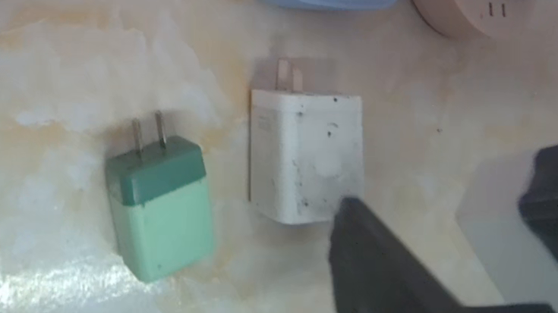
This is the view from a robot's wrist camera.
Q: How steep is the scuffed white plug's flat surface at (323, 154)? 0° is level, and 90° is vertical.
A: 1 deg
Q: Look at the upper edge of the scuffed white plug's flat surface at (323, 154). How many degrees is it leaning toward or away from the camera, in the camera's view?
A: 12 deg toward the camera
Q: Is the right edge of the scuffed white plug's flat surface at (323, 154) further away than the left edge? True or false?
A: true
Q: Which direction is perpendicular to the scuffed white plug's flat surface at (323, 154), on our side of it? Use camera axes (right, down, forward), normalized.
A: [0.61, 0.17, -0.78]
